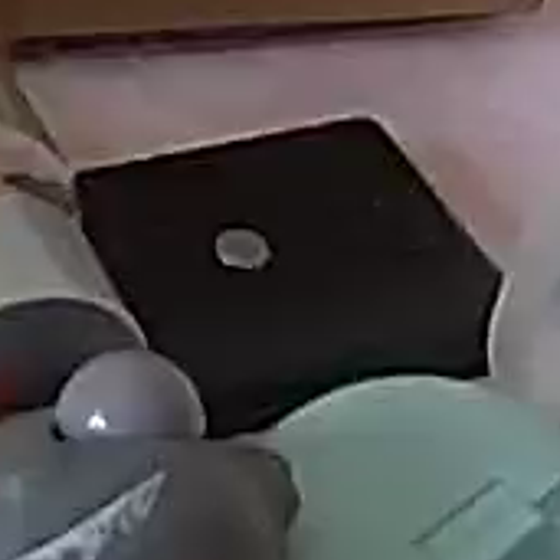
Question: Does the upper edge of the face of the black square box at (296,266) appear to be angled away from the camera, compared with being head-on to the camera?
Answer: yes

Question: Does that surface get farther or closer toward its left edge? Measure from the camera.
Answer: closer

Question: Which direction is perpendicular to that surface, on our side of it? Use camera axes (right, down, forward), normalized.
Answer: x=0.21, y=-0.74, z=-0.64

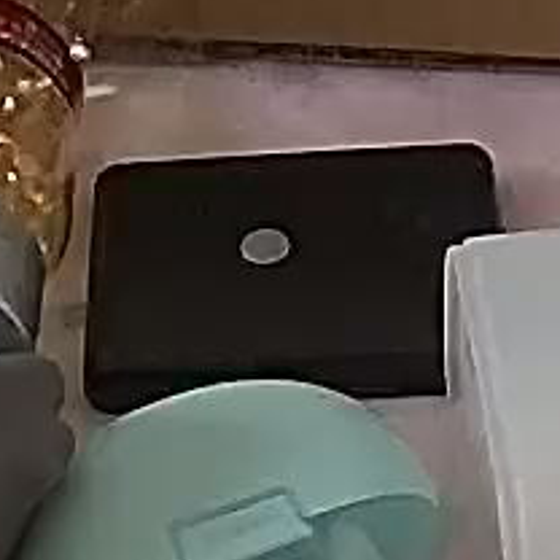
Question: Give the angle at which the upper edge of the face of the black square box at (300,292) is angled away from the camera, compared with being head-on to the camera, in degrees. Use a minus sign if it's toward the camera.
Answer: 44

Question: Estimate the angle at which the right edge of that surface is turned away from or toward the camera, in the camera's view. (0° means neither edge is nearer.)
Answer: toward the camera by 4°

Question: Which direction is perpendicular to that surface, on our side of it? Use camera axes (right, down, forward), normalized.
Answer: x=-0.06, y=-0.70, z=-0.71

